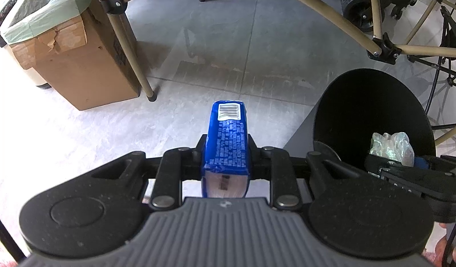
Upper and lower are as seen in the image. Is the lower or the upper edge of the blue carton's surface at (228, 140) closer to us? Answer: the lower edge
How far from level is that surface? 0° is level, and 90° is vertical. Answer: 36°
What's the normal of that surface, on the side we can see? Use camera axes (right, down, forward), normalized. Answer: x=0.02, y=-0.81, z=-0.59
